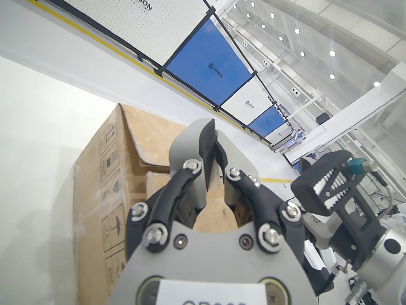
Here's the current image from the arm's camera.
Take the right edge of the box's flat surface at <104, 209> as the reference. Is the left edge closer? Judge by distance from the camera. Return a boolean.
False
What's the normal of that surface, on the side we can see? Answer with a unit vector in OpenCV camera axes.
x=-0.62, y=-0.14, z=-0.77
